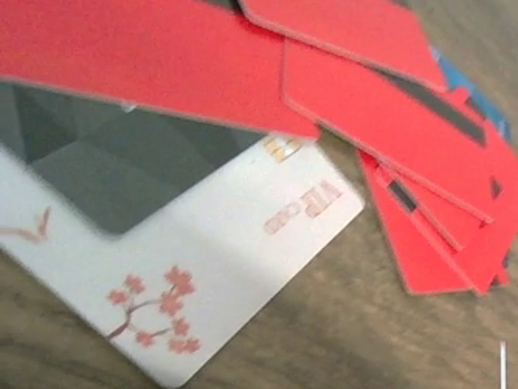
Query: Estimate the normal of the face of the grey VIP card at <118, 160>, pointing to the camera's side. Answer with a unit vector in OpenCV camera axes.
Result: (0.49, -0.50, -0.71)
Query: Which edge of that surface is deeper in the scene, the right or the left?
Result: right
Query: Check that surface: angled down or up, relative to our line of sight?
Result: up
